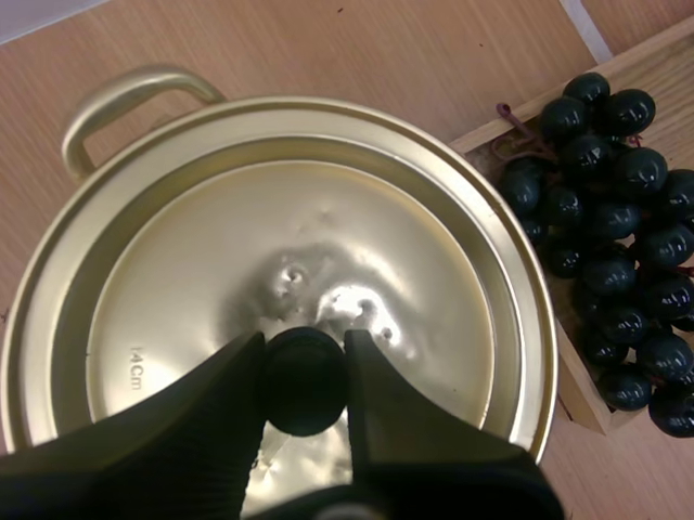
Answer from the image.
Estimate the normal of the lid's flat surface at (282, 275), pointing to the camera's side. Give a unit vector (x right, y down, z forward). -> (0.11, -0.04, -0.99)
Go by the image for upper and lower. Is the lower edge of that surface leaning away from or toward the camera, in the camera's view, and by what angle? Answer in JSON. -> {"direction": "none", "degrees": 0}
